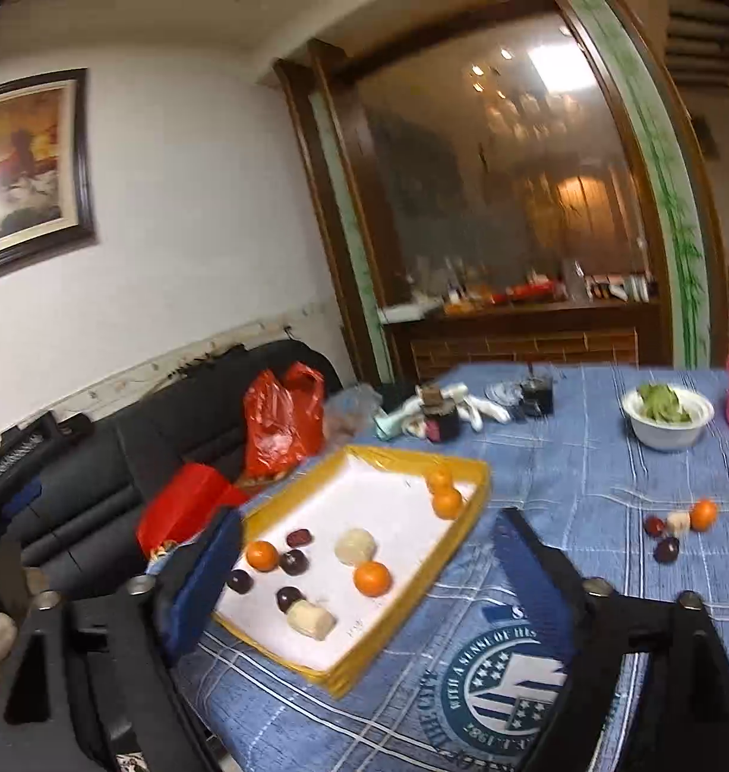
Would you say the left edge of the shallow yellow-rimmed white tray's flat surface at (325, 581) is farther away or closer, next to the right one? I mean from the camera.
farther away
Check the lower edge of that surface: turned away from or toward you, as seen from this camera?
toward
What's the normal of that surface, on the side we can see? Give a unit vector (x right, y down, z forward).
x=-0.20, y=-0.94, z=-0.27
